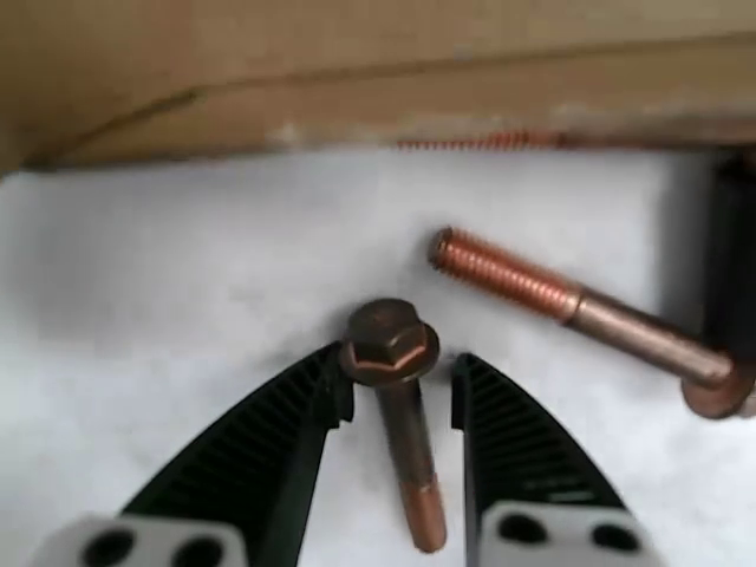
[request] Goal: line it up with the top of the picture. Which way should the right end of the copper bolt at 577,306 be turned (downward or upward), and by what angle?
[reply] Turn it 26 degrees upward
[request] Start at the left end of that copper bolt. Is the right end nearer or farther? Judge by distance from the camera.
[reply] Farther
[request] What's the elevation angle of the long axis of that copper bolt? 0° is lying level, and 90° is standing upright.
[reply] 5 degrees
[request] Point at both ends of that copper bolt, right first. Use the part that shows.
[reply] 751,390 and 434,238
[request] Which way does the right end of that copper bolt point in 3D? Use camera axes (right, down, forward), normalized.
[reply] [0.90, 0.42, 0.10]
